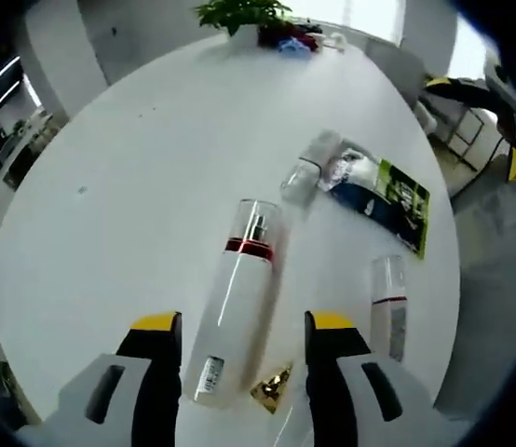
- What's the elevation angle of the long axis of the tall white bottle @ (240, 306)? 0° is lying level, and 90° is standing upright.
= 1°
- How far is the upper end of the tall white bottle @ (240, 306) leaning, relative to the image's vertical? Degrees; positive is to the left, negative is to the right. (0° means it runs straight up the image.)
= -15
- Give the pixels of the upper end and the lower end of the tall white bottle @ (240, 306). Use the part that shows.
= (265, 201) and (210, 407)
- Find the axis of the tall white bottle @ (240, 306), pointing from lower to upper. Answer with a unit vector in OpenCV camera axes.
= [0.21, -0.87, 0.45]
